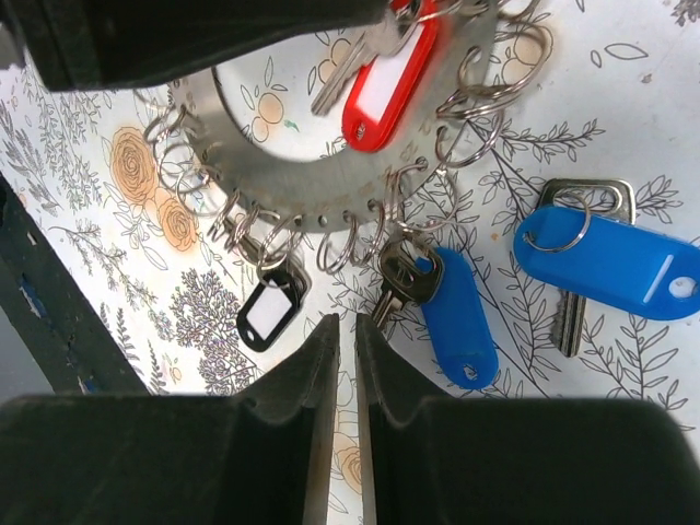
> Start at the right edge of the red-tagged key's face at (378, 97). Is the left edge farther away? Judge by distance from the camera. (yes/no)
Yes
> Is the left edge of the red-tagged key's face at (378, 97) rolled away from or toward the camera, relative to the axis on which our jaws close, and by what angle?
Away by 32 deg
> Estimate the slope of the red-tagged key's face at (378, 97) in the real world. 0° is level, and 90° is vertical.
10 deg
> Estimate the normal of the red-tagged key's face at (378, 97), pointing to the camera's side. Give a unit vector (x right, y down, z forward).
x=-0.54, y=0.06, z=-0.84
